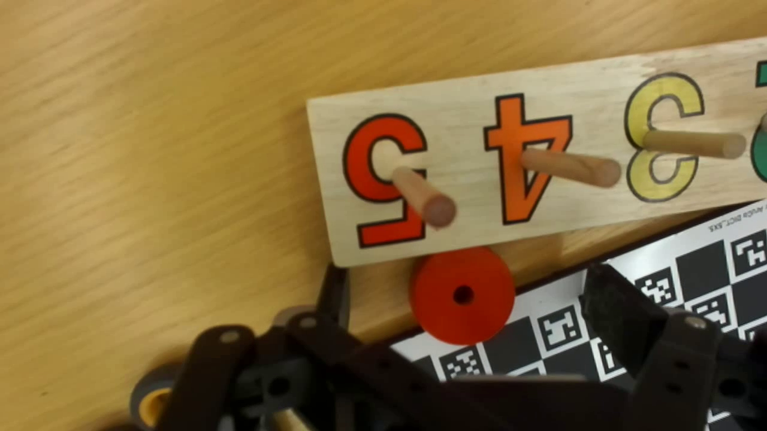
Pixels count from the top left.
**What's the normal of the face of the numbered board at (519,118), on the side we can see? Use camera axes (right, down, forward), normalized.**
x=0.10, y=0.24, z=-0.97

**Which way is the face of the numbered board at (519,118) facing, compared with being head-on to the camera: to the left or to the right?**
to the right

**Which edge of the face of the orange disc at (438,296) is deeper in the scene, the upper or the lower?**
the lower edge

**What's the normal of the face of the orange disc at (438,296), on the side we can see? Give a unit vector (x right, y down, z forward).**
x=0.06, y=0.14, z=-0.99

